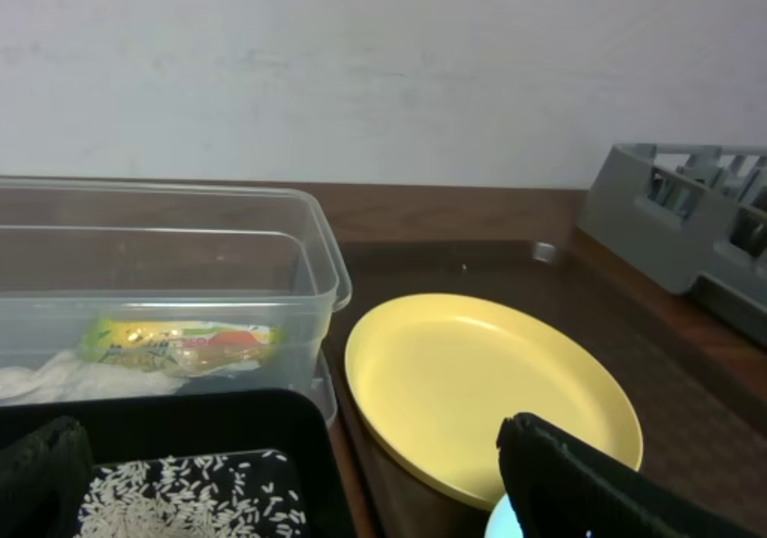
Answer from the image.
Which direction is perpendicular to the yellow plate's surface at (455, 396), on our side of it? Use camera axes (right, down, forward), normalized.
(0.20, -0.83, -0.53)
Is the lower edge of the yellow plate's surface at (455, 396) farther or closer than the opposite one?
Closer
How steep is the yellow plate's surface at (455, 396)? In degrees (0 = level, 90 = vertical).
1 degree
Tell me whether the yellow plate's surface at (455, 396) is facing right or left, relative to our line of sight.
Right
